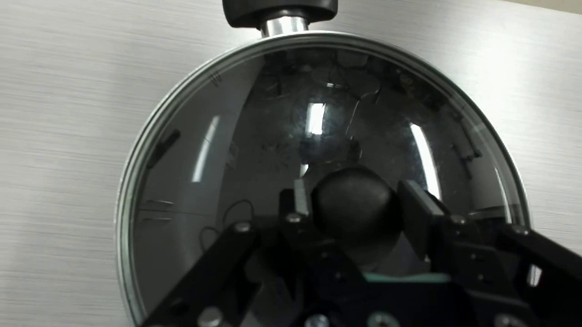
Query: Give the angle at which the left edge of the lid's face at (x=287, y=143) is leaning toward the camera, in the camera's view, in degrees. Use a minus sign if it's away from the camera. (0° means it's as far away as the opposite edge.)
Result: -1
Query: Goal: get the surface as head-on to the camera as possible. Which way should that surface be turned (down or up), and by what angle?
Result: turn it down by 10°
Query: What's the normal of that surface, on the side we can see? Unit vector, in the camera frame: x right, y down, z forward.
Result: [-0.01, -0.11, -0.99]
